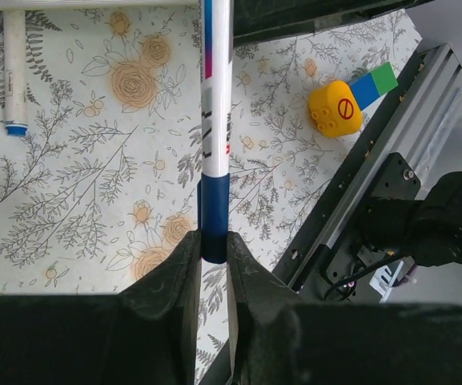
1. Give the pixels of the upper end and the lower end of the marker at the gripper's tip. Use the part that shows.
(216, 0) and (213, 263)
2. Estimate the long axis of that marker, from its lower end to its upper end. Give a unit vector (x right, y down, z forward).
(0.03, -0.91, -0.41)
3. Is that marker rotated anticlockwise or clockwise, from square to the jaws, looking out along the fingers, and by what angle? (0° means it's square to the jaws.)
clockwise by 1 degree
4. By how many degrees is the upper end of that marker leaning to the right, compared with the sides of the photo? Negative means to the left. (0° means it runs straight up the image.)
1
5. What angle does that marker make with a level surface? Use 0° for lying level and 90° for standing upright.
24 degrees
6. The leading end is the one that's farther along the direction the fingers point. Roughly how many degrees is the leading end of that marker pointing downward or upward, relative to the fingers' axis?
up by 65 degrees
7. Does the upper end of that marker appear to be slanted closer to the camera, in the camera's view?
yes
